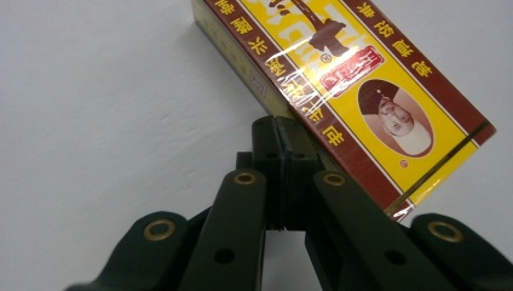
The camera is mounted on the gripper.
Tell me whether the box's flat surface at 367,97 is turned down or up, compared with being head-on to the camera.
Up.

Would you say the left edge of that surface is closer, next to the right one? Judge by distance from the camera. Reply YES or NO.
YES

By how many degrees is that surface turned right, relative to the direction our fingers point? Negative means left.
5

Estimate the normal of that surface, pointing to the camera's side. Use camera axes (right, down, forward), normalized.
x=0.08, y=-0.25, z=-0.97

